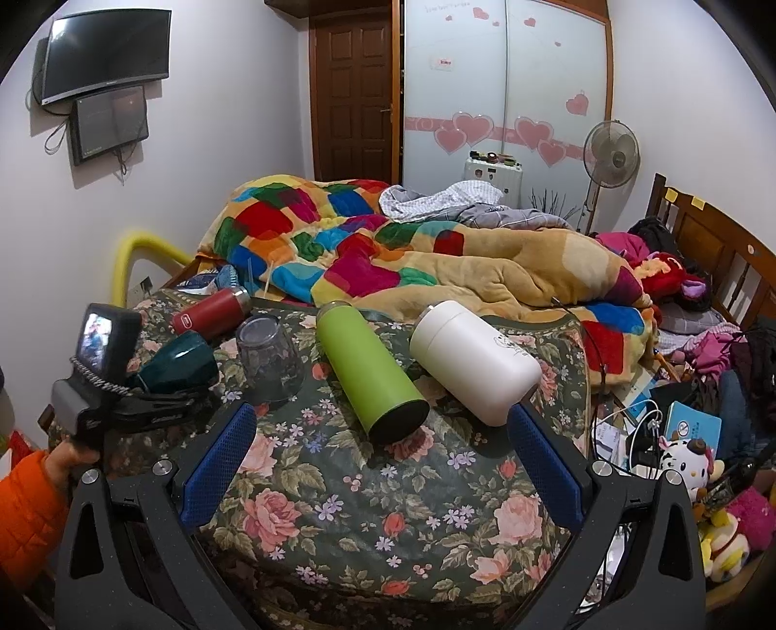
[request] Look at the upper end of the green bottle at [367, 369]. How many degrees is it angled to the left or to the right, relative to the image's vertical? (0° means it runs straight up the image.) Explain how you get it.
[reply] Ends: upper [329, 302]; lower [406, 436]
Result: To the left by 30°
